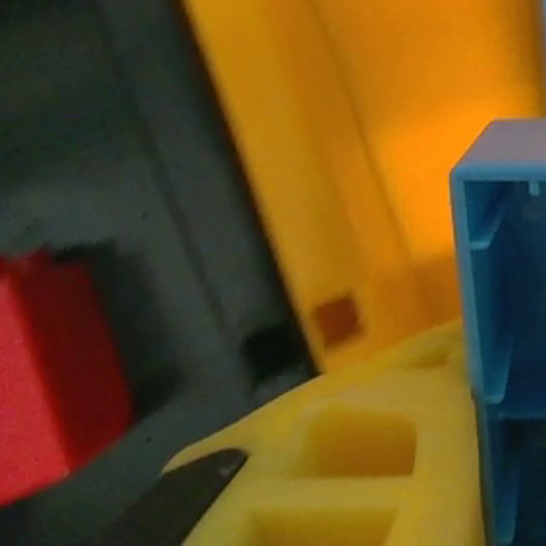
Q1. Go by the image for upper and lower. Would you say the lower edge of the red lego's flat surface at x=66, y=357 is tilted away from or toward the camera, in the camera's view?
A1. Toward the camera

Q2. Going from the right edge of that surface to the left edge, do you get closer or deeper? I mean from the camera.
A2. Closer

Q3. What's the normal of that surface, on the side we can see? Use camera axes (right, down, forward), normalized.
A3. (0.92, -0.34, -0.22)

